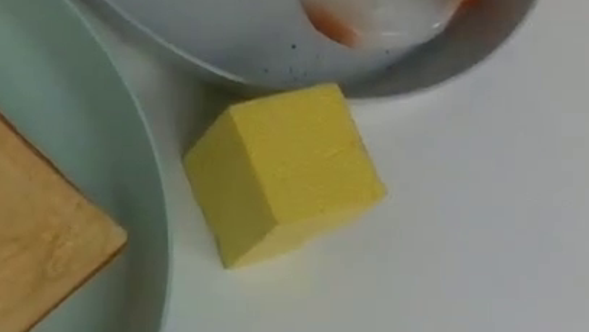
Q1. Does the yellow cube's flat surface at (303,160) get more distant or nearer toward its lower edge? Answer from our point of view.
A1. nearer

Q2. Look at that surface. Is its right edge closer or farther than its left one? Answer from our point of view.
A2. farther

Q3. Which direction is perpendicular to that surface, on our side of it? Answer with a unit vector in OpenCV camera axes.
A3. x=0.40, y=-0.39, z=-0.83

